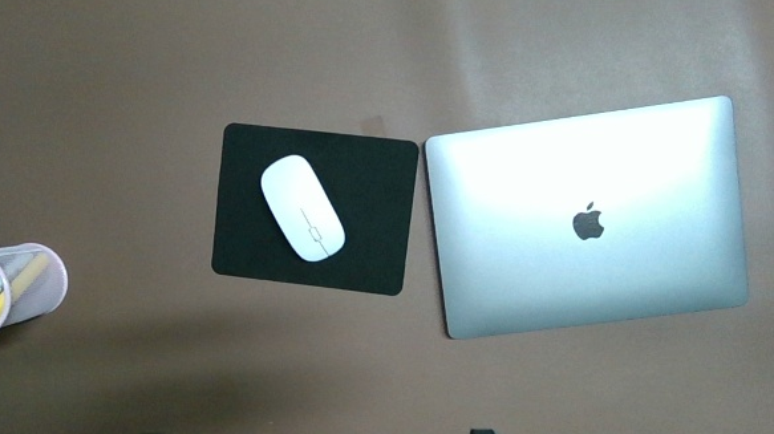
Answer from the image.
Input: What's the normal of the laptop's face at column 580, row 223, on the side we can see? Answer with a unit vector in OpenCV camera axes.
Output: x=-0.01, y=0.01, z=-1.00
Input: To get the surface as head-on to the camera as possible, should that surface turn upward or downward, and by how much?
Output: Turn it up by 1°.
